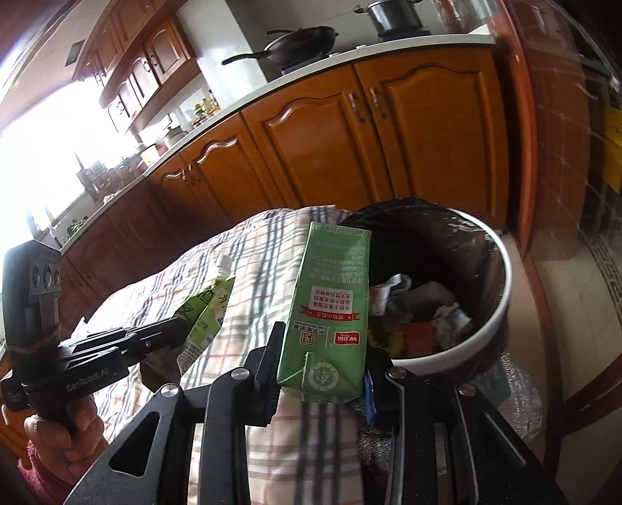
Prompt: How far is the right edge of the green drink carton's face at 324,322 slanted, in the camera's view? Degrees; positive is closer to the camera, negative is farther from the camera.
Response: -3

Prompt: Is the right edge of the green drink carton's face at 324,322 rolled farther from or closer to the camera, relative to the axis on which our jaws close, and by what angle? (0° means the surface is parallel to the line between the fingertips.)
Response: 1 degree farther.

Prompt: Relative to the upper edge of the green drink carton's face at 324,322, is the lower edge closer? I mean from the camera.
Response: Yes.

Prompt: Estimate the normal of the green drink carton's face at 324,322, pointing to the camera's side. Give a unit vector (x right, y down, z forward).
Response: [0.01, -0.61, -0.79]

